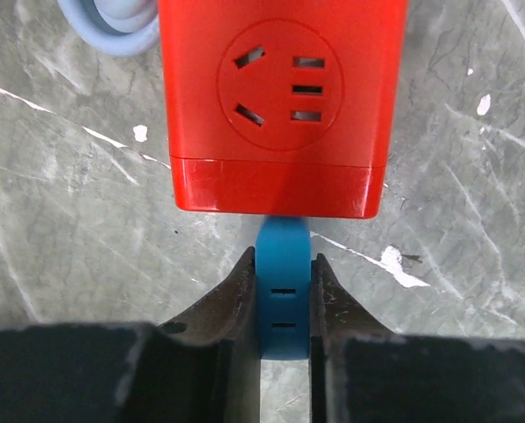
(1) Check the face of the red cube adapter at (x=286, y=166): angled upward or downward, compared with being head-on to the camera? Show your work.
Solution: Normal (right, down, forward): [-0.10, 0.40, -0.91]
Result: down
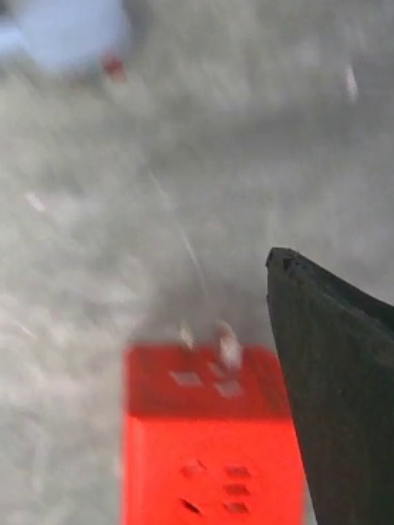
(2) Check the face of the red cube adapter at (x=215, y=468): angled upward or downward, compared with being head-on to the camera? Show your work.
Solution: Normal (right, down, forward): [0.12, 0.22, -0.97]
Result: down
